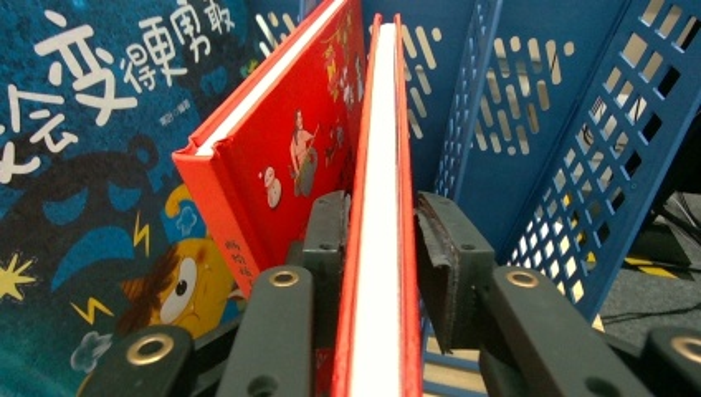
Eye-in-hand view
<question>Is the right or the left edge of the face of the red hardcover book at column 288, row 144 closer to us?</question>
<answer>The left edge</answer>
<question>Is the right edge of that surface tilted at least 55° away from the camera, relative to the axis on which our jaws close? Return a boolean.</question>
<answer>True</answer>
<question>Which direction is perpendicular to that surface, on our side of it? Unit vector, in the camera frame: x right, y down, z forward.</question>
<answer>(0.97, 0.04, -0.25)</answer>
